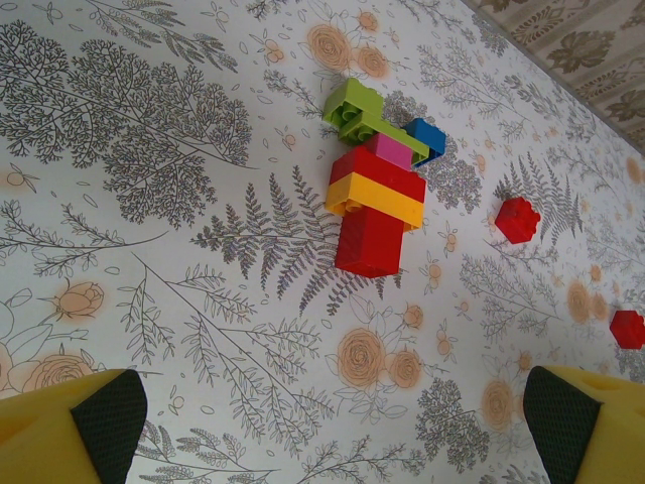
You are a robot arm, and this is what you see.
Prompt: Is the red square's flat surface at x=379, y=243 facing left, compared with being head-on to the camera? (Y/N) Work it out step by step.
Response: Normal (right, down, forward): [0.45, -0.16, -0.88]
Result: N

